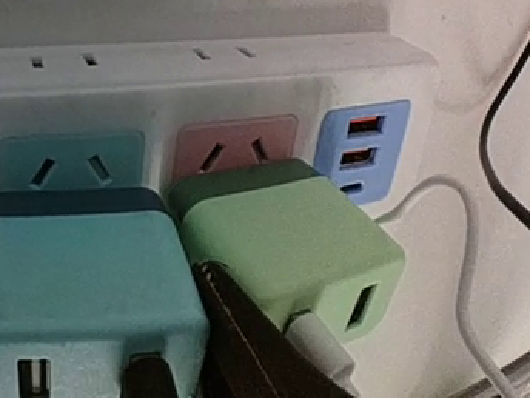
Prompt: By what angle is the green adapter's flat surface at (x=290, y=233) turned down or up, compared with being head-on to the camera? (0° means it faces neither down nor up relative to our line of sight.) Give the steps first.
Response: Normal (right, down, forward): x=0.18, y=-0.81, z=-0.55
Result: up by 52°

